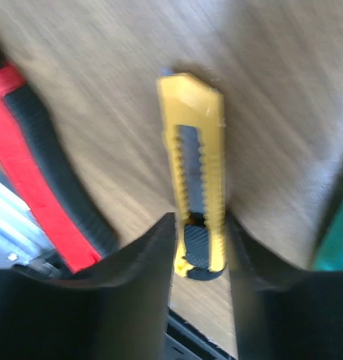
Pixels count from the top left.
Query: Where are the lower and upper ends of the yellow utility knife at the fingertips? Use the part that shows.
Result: column 203, row 280 and column 194, row 71
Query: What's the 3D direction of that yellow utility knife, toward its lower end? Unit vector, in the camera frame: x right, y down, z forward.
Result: x=0.09, y=0.82, z=0.56
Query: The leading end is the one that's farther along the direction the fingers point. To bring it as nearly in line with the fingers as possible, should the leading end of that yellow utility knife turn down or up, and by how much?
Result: turn it down by 75 degrees
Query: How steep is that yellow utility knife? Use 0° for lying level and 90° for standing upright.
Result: 6 degrees
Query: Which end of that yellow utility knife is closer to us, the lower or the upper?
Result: the upper end
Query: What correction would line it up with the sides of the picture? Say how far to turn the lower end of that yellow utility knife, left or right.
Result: turn it left by 2 degrees
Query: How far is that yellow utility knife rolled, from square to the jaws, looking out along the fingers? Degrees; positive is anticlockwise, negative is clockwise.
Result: 0
